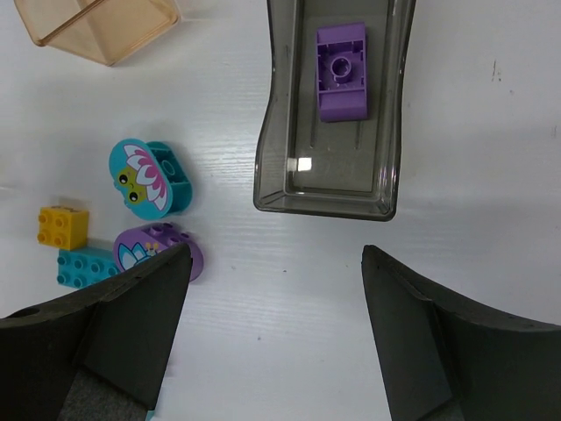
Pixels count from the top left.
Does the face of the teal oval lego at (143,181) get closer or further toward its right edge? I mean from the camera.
Closer

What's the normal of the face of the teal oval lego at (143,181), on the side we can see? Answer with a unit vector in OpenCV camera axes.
(-0.22, 0.13, -0.97)

